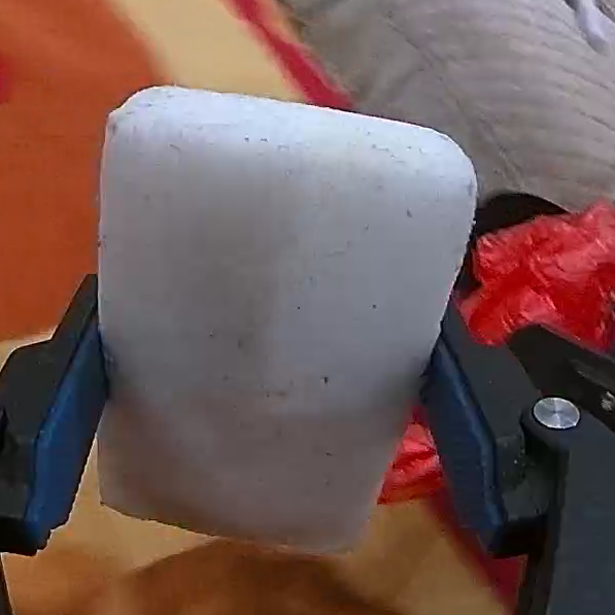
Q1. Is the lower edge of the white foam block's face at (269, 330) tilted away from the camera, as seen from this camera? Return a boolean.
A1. true

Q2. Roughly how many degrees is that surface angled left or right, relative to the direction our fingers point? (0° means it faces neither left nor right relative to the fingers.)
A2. 5 degrees left

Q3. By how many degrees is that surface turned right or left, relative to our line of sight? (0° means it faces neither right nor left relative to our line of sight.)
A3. 4 degrees left

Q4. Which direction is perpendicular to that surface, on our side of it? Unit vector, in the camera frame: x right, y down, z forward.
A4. x=-0.01, y=0.49, z=-0.87

